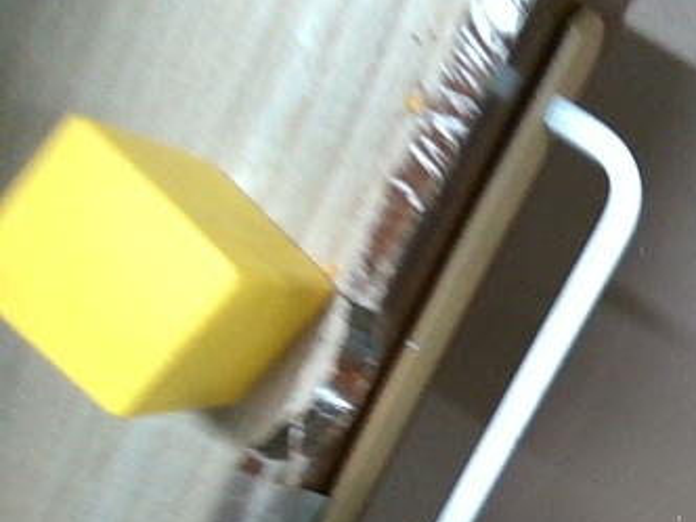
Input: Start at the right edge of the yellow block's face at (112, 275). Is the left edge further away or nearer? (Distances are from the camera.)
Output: Further away
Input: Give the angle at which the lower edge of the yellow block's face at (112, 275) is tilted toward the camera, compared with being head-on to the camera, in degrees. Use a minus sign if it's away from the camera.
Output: 1
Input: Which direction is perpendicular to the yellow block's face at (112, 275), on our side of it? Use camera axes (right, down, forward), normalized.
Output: x=-0.39, y=-0.06, z=-0.92
